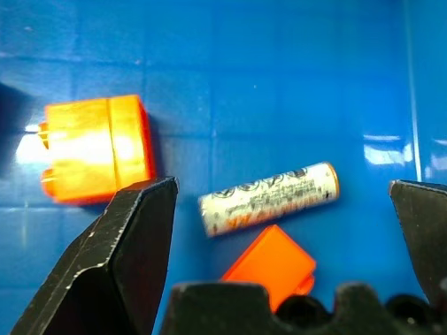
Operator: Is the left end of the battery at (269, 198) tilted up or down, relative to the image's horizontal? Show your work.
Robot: Ends: left (202, 219); right (337, 177)
Result: down
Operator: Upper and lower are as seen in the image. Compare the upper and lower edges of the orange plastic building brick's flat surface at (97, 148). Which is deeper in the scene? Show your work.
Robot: Normal (right, down, forward): x=0.03, y=-0.24, z=-0.97
Result: upper
